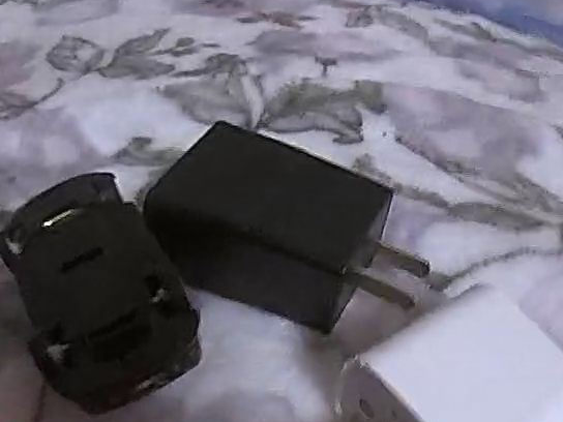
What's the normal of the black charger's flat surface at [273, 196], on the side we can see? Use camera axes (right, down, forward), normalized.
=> [0.11, -0.71, -0.70]
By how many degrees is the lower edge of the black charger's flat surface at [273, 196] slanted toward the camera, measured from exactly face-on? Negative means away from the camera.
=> 47
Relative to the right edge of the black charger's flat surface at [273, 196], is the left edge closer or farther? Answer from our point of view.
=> closer
